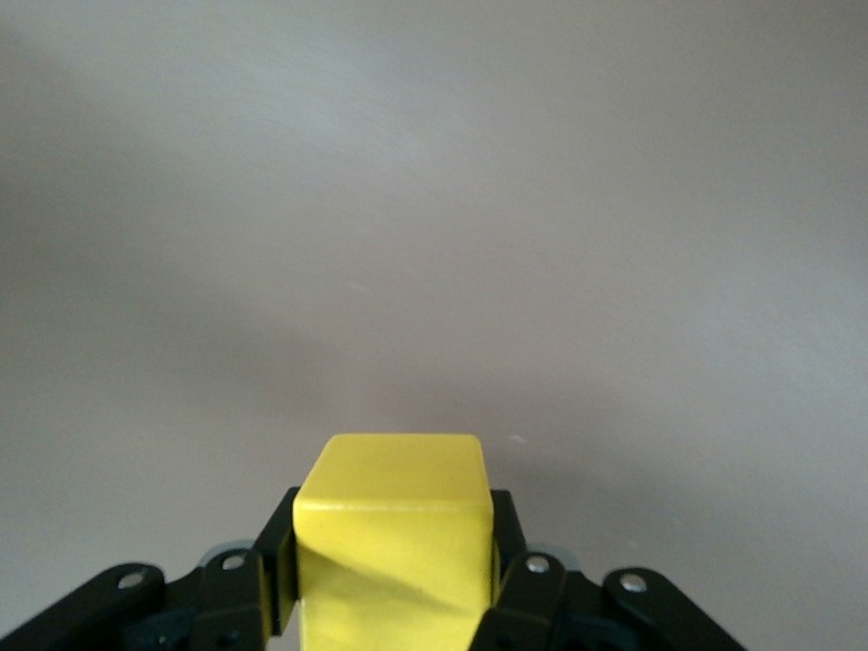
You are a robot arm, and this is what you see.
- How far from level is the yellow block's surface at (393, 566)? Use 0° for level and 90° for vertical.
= 3 deg
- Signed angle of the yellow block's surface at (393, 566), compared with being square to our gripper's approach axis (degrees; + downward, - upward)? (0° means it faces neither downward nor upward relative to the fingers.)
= 0
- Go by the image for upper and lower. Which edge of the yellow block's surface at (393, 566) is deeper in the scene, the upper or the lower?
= the lower edge
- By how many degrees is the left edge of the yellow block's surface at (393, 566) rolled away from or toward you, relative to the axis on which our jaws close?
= 2 deg away from me
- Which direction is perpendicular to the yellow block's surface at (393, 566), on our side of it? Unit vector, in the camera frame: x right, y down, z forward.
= [-0.03, 0.12, -0.99]
